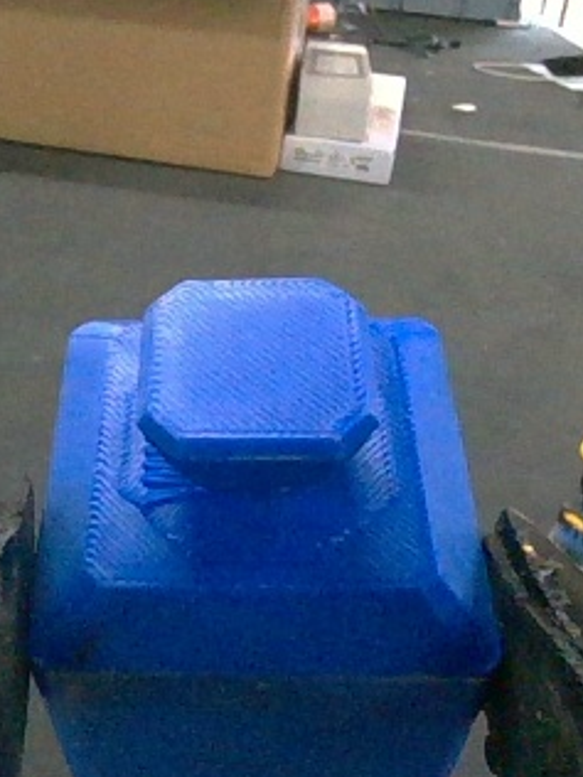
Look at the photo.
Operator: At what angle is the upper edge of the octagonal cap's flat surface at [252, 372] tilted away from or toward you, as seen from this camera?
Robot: 41° away from me
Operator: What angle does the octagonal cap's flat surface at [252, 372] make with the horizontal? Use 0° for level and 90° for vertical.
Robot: 23°
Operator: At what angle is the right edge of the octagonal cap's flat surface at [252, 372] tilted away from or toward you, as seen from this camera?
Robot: 2° toward me
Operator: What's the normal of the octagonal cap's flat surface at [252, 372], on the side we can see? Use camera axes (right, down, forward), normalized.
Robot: x=0.00, y=-0.64, z=-0.77
